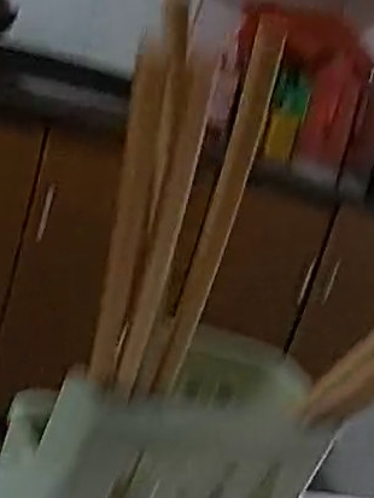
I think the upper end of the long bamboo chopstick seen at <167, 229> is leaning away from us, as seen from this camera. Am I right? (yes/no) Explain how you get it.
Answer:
Ends: upper <200, 63>; lower <122, 393>
Axis, lower to upper (right, down, forward): x=0.23, y=-0.74, z=-0.63
Result: No.
